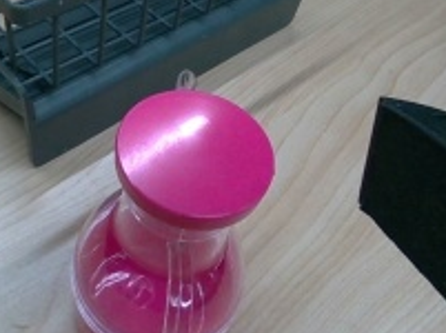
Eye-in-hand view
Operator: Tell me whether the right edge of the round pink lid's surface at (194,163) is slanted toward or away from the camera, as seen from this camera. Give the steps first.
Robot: Normal (right, down, forward): (0.20, -0.59, -0.78)
Result: away
